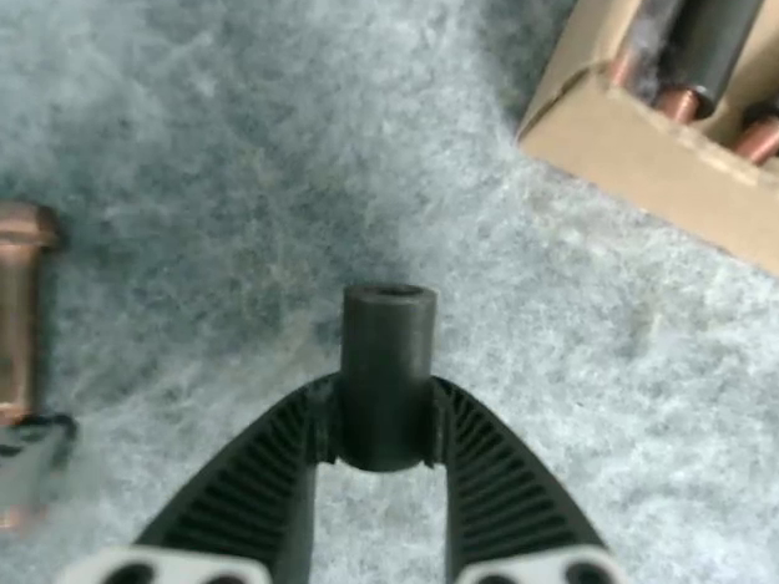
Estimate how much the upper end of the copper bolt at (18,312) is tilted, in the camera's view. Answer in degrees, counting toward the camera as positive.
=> 5
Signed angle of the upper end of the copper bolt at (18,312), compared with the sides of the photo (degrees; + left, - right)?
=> -2
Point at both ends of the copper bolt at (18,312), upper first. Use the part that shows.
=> (22,202) and (14,424)
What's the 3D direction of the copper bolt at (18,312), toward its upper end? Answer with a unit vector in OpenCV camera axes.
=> (0.05, -1.00, -0.03)
